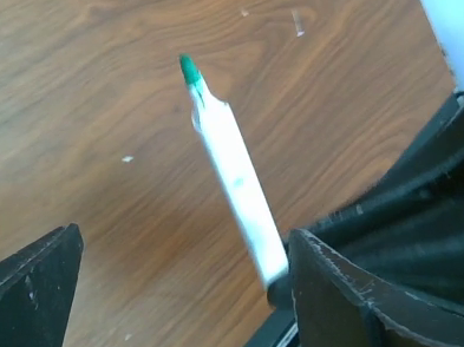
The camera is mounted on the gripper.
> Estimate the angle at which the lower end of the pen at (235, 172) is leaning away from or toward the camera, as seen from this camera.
38° away
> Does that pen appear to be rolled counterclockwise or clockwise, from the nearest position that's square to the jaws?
counterclockwise
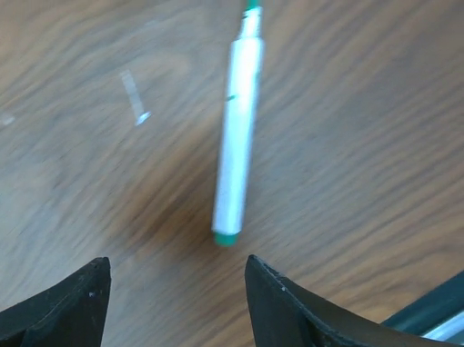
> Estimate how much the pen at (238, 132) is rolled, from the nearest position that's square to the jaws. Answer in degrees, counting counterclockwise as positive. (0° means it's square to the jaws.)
-6
